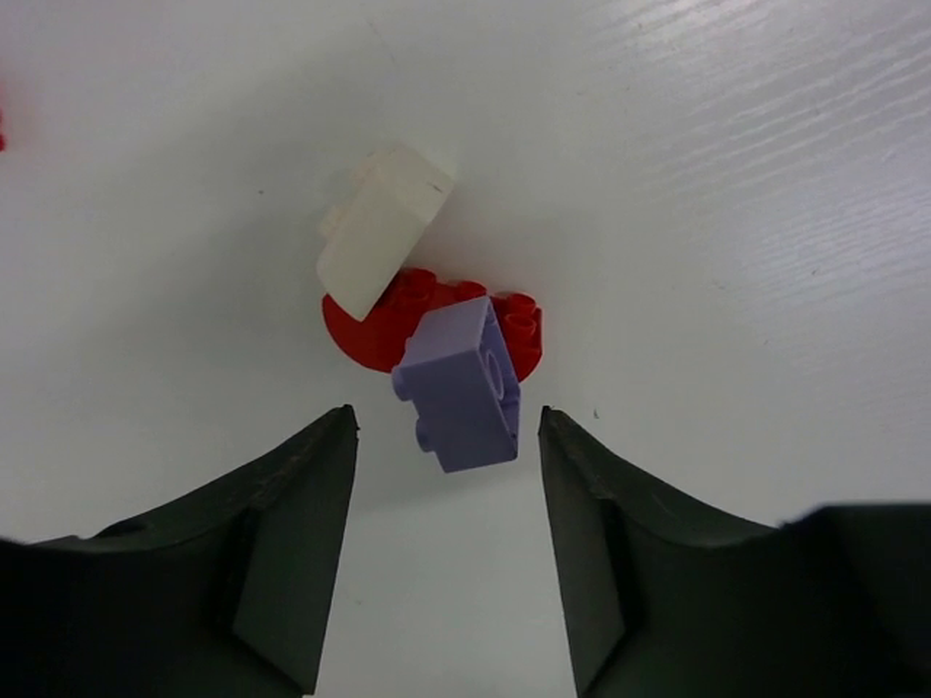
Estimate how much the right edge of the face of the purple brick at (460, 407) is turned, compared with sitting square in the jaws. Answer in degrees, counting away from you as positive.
-4

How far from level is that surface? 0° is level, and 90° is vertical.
4 deg

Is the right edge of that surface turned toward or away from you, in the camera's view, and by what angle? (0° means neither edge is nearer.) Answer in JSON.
{"direction": "toward", "degrees": 6}

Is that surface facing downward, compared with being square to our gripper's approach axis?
no

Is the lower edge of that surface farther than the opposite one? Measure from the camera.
yes

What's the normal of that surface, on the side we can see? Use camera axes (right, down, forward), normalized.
[-0.08, 0.40, -0.91]

